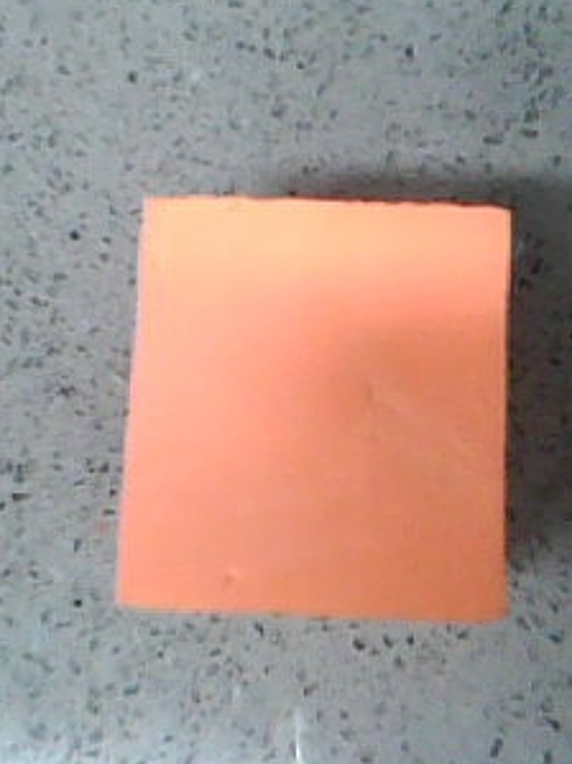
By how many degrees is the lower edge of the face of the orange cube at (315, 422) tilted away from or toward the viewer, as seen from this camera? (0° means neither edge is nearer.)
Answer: toward by 4°
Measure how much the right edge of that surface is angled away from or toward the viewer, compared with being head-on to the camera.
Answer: toward by 1°
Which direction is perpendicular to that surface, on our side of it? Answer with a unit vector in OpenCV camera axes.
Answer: (-0.05, -0.09, -0.99)
